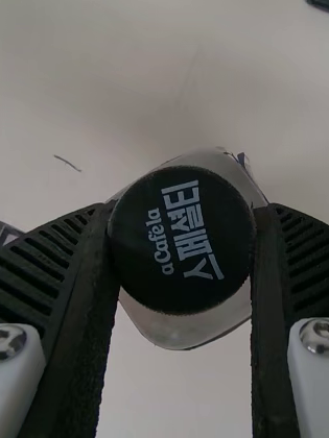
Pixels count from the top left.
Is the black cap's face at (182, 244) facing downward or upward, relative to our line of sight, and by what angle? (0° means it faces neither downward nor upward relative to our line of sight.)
8 degrees downward
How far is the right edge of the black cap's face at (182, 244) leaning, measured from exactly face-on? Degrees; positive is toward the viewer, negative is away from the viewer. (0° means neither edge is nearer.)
8
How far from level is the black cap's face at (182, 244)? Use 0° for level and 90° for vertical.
14 degrees
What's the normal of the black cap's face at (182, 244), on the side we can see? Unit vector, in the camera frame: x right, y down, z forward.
(-0.18, 0.08, -0.98)
